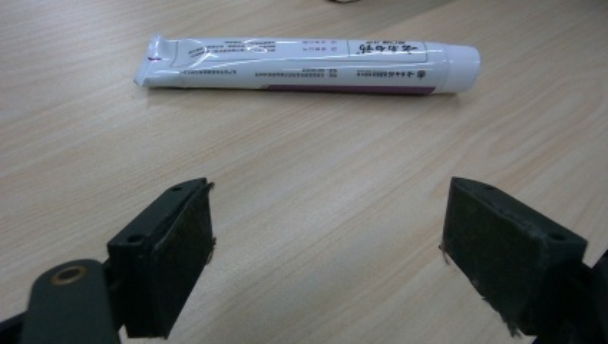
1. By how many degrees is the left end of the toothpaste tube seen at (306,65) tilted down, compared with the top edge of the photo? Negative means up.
-1
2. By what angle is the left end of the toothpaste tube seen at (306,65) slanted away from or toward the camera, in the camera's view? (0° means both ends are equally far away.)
1° away from the camera.
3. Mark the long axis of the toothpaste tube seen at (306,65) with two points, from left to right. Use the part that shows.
(132,62) and (480,70)
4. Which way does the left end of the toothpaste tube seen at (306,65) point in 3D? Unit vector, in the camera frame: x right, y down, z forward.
x=-1.00, y=-0.03, z=0.01
